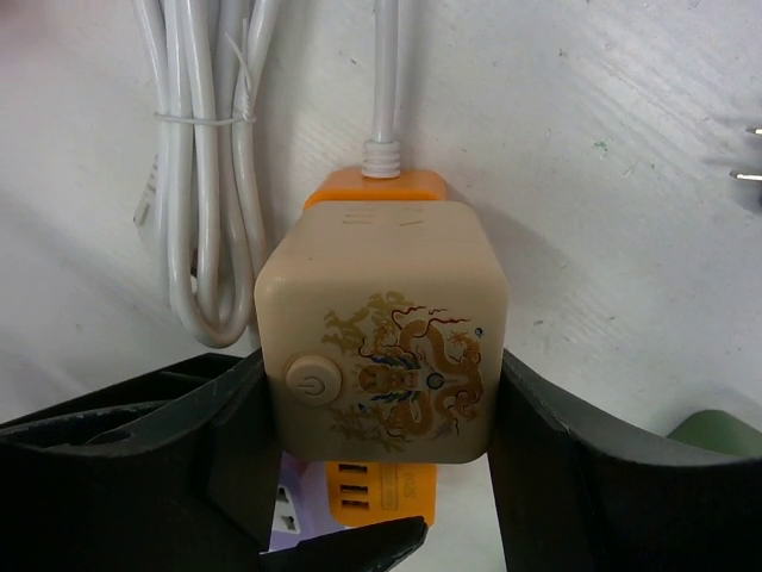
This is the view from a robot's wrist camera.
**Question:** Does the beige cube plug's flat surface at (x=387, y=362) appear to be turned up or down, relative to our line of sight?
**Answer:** Down

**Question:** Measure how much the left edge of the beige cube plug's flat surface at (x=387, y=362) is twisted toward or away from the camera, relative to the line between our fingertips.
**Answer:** 0 degrees

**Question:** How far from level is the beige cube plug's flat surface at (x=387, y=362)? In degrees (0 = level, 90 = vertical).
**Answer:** 16 degrees

